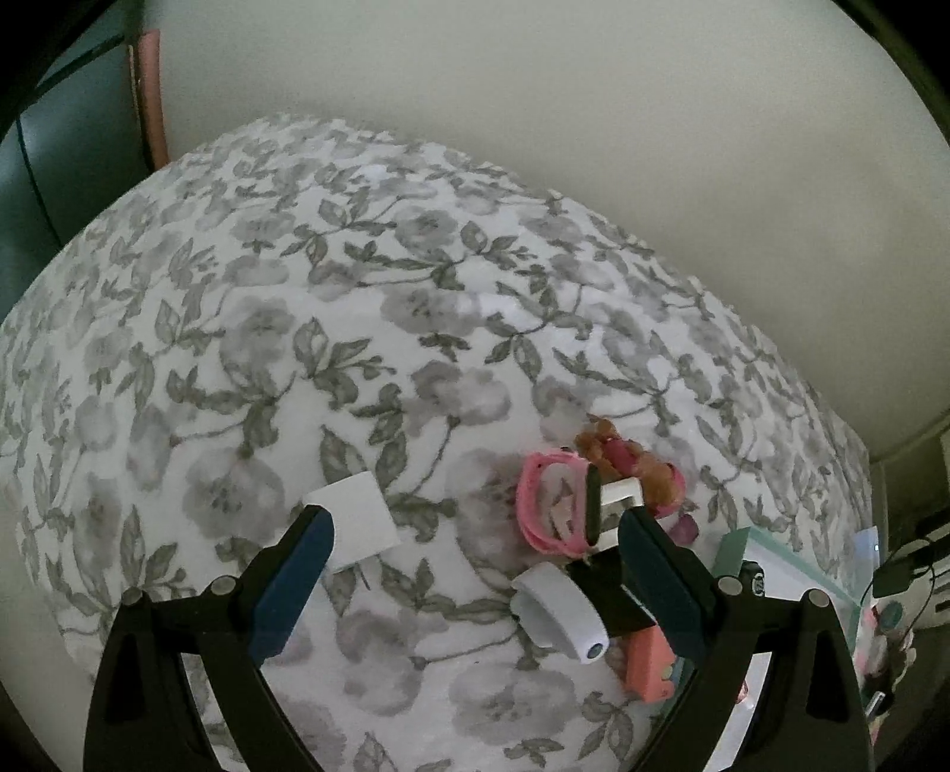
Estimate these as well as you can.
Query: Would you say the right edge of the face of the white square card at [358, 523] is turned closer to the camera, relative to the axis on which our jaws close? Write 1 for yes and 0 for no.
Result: 0
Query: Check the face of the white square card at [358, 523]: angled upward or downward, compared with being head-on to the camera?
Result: up
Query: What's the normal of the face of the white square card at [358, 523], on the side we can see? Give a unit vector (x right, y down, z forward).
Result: (0.24, -0.50, -0.83)
